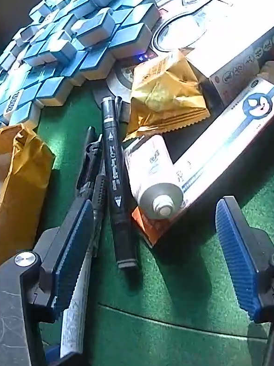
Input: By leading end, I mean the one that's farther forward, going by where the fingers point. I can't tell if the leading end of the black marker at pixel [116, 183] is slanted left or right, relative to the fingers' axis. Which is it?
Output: Left.
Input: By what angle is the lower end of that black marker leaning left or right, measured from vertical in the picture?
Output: Right by 7°.
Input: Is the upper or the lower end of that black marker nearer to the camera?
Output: The lower end.
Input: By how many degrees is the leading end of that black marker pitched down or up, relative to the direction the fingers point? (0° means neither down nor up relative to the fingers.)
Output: Up by 37°.
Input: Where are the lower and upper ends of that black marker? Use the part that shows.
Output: [128, 269] and [107, 96]
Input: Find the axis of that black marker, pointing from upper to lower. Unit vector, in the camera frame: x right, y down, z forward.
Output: (0.14, 0.87, -0.46)
